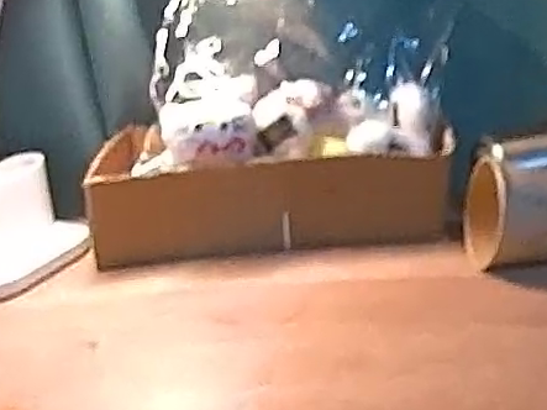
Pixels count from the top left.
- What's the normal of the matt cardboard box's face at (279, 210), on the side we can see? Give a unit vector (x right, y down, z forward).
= x=-0.08, y=0.37, z=-0.92
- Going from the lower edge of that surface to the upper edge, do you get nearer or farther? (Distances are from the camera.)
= Nearer
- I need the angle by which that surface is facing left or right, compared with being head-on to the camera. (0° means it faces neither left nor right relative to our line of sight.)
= 5 deg left
